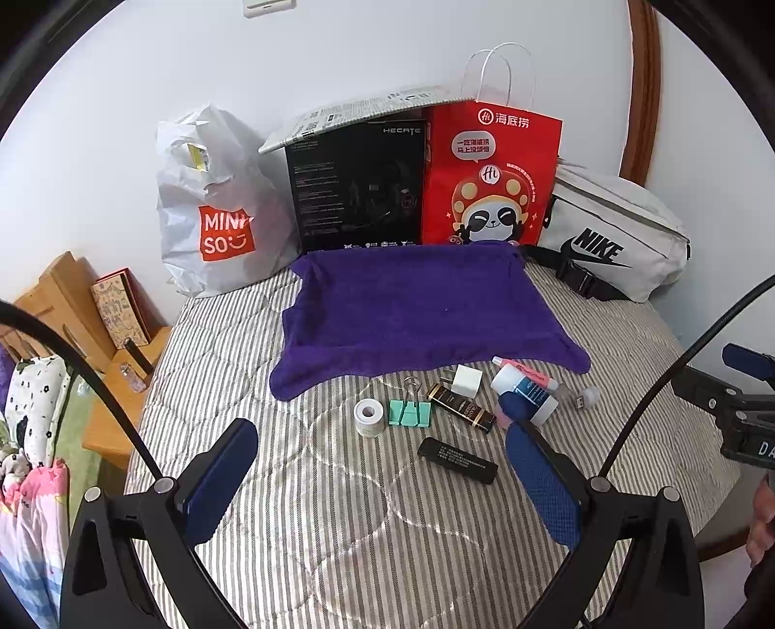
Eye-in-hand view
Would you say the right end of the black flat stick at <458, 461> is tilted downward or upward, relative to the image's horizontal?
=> Down
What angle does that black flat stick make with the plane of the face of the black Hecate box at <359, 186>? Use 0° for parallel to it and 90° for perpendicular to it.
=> 36°
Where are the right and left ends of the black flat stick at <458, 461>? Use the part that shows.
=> <496, 476> and <420, 444>
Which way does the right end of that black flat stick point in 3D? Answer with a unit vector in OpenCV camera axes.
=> (0.88, 0.32, -0.36)
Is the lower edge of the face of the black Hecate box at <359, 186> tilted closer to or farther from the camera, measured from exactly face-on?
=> Farther
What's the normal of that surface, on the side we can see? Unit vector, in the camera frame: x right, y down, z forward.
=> (0.13, 0.67, -0.73)
